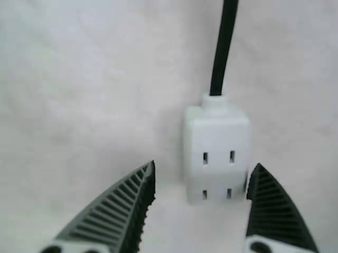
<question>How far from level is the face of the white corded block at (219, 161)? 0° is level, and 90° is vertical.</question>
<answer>5°.</answer>
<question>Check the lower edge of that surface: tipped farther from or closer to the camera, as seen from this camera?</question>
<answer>Farther.</answer>
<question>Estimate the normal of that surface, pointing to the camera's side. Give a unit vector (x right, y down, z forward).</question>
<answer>[-0.03, 0.32, -0.95]</answer>
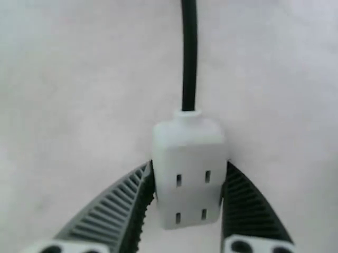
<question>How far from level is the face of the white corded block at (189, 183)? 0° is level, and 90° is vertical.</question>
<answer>3°.</answer>
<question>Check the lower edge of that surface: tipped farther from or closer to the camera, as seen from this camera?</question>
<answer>Farther.</answer>
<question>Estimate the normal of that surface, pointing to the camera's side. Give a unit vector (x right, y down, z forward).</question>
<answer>[0.05, 0.40, -0.92]</answer>
